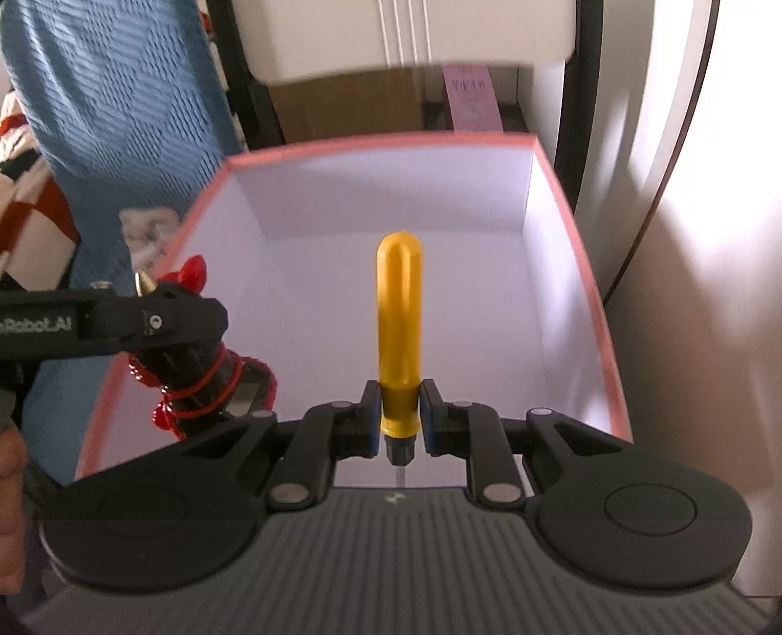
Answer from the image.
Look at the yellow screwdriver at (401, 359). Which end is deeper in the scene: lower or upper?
Lower
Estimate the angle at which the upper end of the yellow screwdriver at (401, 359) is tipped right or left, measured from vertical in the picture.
0 degrees
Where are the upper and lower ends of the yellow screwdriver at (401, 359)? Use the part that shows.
(401, 231) and (400, 486)
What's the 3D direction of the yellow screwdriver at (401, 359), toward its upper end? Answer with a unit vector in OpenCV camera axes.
[-0.01, -0.96, -0.29]
